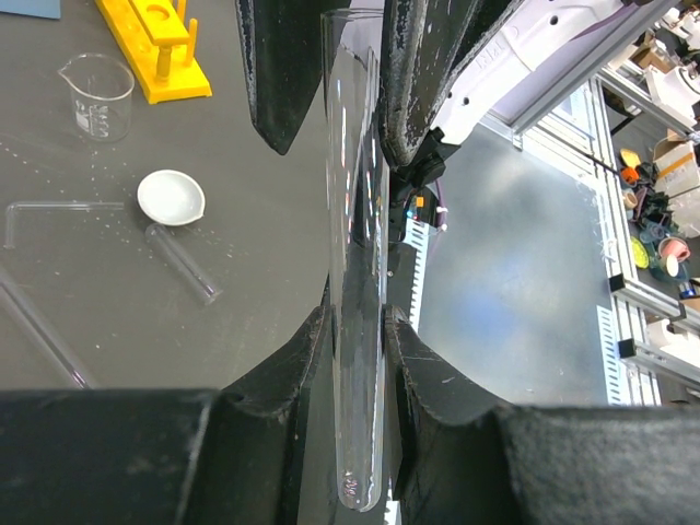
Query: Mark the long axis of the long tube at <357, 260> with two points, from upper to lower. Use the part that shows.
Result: <353, 9> and <362, 510>
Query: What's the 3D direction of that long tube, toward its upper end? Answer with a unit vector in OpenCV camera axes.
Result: (-0.02, -0.95, -0.31)
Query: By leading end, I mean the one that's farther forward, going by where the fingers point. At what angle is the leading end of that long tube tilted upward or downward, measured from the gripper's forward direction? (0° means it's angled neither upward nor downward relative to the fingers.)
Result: up by 59 deg
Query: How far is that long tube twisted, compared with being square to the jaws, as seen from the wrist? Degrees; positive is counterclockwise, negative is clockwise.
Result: 1
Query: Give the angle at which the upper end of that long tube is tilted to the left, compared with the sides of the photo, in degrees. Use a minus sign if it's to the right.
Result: 1
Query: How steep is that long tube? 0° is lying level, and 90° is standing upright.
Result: 39 deg
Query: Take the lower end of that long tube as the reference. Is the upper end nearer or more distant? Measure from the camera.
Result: nearer
